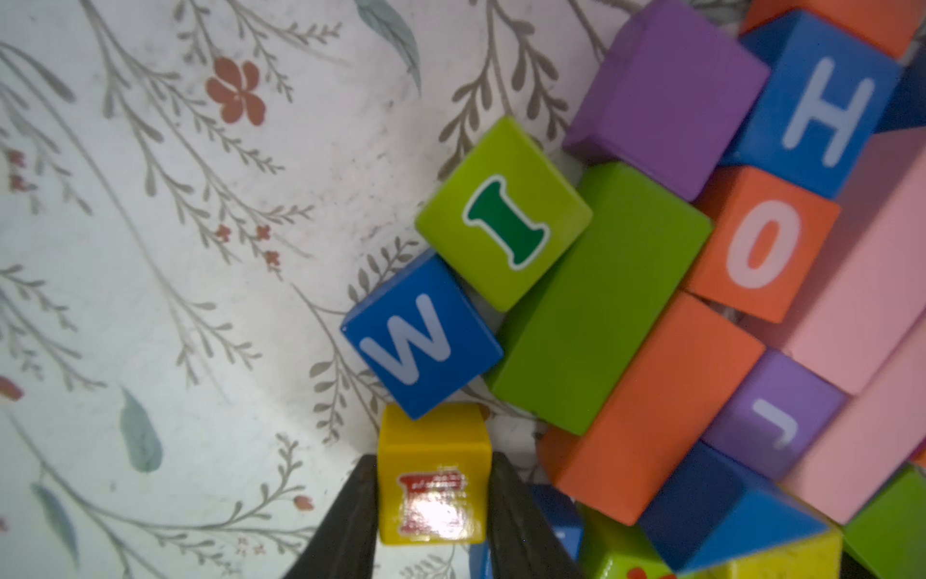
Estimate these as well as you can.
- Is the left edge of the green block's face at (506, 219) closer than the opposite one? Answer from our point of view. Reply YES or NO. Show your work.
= Normal (right, down, forward): [0.13, 0.23, -0.96]
Result: YES
